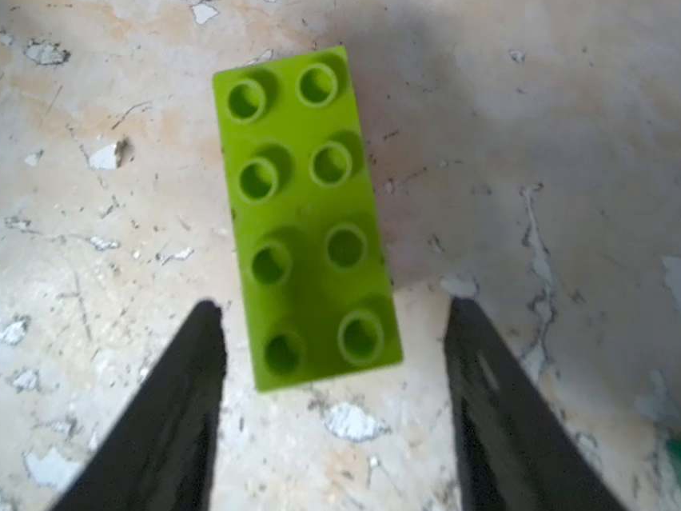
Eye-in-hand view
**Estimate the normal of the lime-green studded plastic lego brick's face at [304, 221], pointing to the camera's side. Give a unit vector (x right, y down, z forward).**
[0.01, 0.18, -0.98]

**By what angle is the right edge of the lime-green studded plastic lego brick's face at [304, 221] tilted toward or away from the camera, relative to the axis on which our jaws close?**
2 degrees toward the camera

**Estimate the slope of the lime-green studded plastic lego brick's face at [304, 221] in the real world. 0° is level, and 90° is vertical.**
2 degrees

